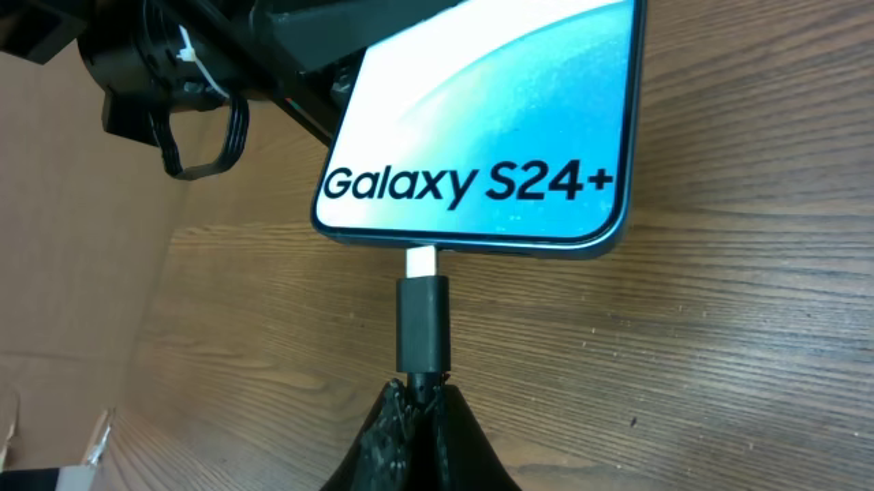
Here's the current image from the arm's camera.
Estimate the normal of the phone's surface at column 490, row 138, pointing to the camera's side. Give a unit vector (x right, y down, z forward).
[-0.43, -0.34, -0.84]

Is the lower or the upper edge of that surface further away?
the upper edge

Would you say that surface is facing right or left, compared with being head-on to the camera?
left

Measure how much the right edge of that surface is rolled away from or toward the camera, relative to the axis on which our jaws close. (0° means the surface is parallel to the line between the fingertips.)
26° toward the camera

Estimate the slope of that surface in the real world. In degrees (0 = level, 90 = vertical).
11°

